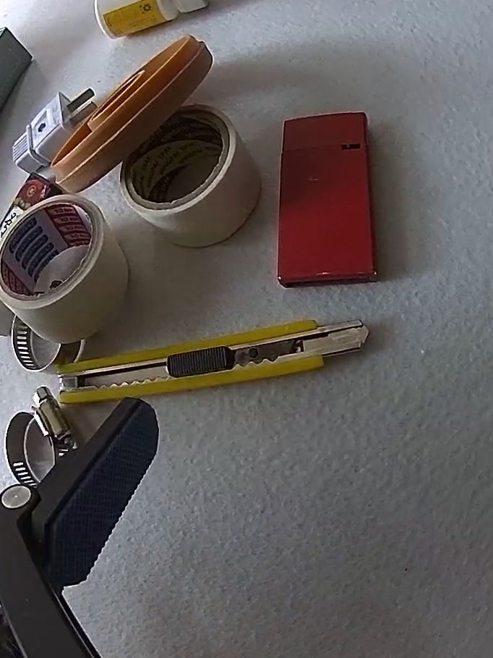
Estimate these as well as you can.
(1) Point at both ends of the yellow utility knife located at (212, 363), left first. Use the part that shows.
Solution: (56, 388) and (368, 332)
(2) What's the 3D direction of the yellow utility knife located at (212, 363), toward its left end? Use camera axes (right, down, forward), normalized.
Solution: [-0.94, 0.19, 0.29]
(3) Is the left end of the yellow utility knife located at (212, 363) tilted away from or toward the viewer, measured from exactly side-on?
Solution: away
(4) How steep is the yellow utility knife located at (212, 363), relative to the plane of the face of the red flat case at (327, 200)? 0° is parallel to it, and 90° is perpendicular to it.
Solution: 1°
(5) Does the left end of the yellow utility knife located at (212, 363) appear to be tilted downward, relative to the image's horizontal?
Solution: yes
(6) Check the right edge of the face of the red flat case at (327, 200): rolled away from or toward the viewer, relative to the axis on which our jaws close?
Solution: toward
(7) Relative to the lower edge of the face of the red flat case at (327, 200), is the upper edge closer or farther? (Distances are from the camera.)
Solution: farther
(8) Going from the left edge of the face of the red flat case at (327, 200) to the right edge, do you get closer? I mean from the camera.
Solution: yes
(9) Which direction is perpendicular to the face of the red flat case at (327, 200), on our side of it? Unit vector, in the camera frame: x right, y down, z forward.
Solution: [-0.34, -0.18, -0.92]
